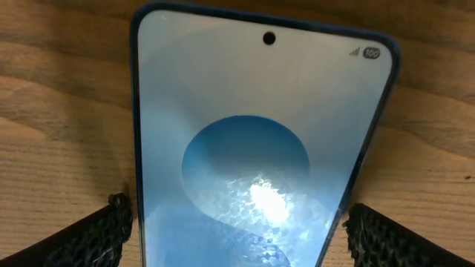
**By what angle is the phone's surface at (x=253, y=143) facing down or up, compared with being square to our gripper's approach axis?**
up by 3 degrees

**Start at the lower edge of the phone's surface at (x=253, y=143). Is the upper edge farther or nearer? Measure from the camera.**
nearer

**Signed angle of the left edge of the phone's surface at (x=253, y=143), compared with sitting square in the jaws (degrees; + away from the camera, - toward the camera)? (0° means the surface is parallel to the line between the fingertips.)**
-1

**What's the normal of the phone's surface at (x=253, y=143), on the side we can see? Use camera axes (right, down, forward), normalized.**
(0.00, 0.38, -0.92)

